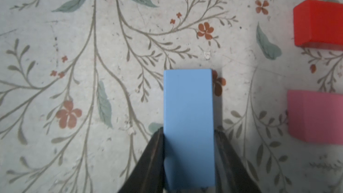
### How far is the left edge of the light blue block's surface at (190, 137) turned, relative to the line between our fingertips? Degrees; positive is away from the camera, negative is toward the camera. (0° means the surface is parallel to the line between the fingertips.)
-2

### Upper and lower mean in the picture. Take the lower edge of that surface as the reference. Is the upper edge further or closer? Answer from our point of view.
Closer

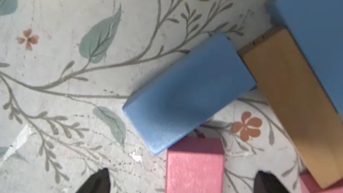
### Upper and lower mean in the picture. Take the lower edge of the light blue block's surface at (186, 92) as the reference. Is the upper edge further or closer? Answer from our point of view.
Closer

